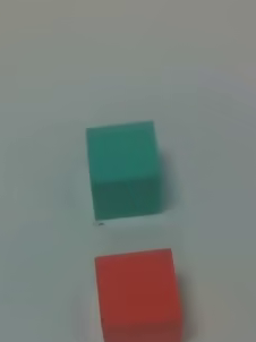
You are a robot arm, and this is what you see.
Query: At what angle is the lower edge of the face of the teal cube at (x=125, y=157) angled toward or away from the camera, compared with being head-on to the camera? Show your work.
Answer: Normal (right, down, forward): (-0.04, -0.58, -0.82)
Result: 36 deg toward
